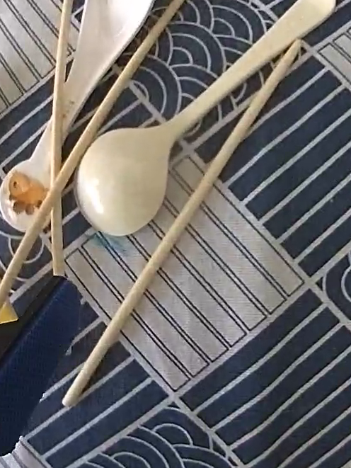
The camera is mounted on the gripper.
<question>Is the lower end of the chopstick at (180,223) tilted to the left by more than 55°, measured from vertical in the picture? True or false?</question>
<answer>false</answer>
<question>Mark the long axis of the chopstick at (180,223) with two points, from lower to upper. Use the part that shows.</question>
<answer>(66,406) and (299,40)</answer>
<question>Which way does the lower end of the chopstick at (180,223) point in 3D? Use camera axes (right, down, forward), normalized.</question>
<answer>(-0.54, 0.84, 0.01)</answer>
